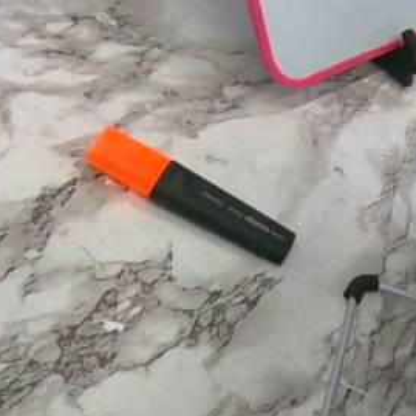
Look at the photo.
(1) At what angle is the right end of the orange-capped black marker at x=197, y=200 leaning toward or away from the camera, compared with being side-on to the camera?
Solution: 4° toward.
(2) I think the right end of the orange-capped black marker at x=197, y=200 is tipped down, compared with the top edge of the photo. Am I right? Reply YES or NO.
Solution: YES
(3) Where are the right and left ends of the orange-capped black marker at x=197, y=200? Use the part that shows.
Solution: x=289, y=250 and x=92, y=142
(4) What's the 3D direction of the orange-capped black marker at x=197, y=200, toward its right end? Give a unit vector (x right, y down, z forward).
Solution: x=0.87, y=0.49, z=-0.06
